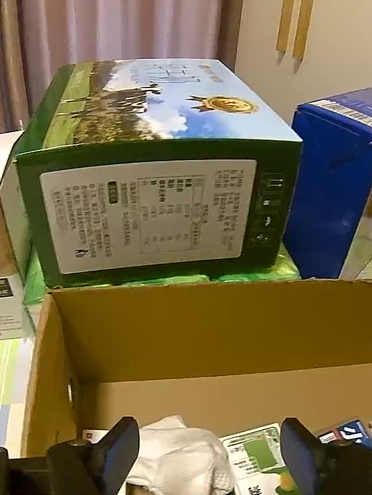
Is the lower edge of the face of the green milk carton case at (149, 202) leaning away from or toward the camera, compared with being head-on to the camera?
Away.

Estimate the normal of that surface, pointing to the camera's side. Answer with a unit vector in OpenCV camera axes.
[0.16, 0.61, -0.78]

